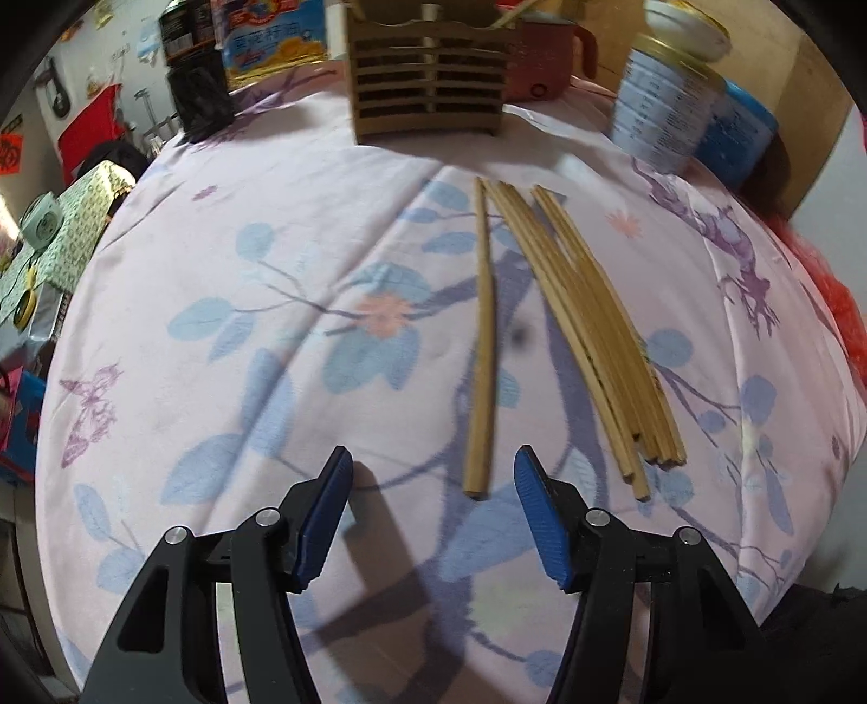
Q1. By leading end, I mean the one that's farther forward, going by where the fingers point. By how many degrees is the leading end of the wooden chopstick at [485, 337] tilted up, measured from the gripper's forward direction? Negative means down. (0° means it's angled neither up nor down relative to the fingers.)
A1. 47

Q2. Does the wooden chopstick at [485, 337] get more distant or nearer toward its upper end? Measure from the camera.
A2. more distant

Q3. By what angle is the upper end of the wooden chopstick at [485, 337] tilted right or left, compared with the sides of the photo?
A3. 0°

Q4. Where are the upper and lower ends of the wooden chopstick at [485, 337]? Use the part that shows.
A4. [481, 177] and [480, 498]

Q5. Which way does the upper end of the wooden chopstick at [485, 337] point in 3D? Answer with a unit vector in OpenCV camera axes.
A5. [0.08, -0.86, 0.50]

